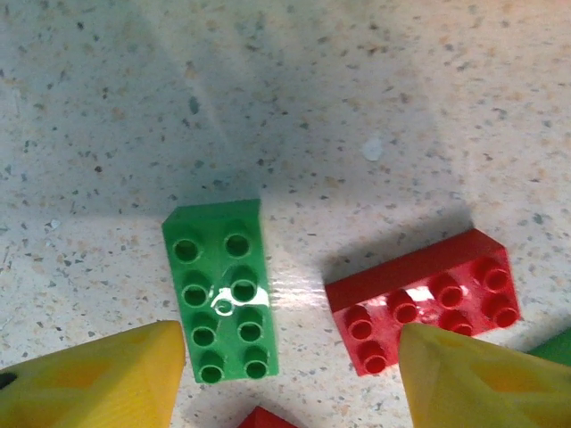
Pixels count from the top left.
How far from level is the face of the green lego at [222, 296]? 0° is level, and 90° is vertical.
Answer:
0 degrees.
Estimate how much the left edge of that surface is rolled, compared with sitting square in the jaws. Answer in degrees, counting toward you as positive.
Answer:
3
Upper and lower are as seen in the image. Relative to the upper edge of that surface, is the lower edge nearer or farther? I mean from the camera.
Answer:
Farther.
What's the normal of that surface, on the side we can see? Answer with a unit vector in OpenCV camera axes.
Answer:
[0.04, 0.30, -0.95]
